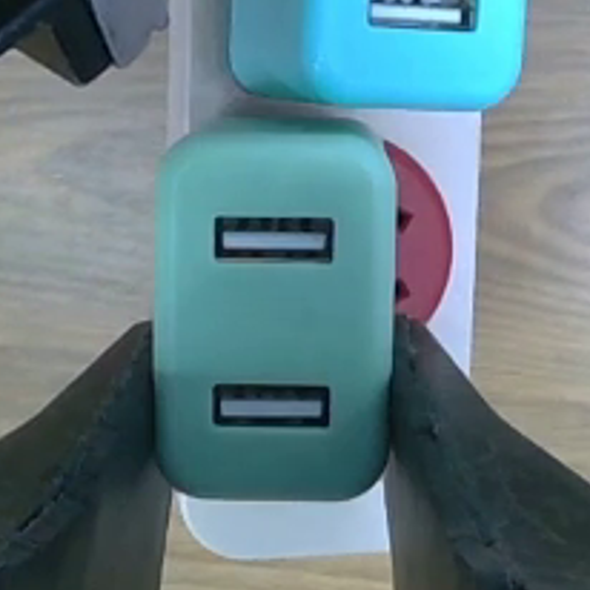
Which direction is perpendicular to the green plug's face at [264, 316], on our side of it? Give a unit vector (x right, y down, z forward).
(0.05, 0.19, -0.98)
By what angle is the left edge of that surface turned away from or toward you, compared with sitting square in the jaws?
toward by 4°
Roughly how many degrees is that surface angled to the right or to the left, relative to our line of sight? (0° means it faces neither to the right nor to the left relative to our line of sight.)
right by 1°
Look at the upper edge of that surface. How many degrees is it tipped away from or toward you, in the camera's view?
toward by 12°
